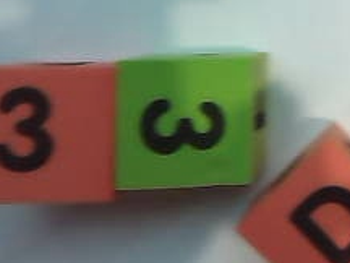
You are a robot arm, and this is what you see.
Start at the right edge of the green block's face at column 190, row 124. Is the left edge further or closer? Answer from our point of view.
Further

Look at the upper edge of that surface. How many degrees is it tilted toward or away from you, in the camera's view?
7 degrees toward

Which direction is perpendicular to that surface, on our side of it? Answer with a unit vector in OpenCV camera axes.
x=-0.21, y=0.14, z=-0.97

